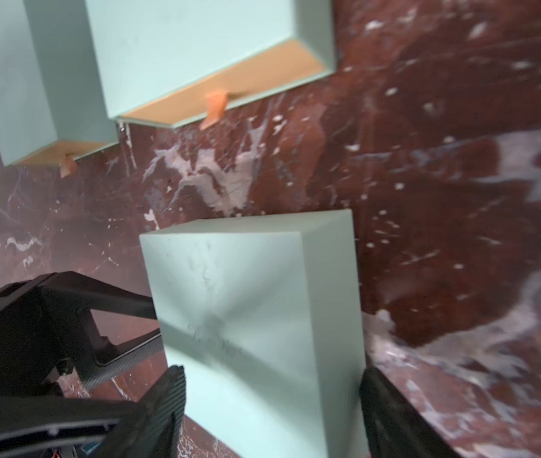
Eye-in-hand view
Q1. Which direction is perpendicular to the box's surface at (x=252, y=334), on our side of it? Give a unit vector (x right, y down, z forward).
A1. (-0.60, 0.20, -0.78)

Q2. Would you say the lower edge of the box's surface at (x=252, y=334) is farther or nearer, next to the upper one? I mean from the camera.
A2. farther

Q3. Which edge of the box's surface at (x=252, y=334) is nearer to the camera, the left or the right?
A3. right

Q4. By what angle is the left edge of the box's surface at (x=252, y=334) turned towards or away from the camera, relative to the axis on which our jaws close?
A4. away by 36°

